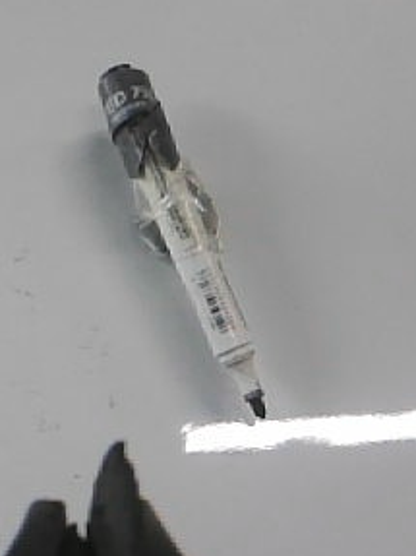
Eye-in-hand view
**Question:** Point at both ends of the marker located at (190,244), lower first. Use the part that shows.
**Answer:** (263,417) and (115,66)

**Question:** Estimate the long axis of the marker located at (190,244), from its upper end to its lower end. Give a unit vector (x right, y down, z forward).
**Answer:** [0.39, 0.92, -0.09]

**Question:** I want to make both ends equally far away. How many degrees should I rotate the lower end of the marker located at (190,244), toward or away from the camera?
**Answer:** Turn it 8° away from the camera.

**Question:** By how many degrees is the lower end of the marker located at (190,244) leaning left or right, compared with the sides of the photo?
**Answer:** 23° right.

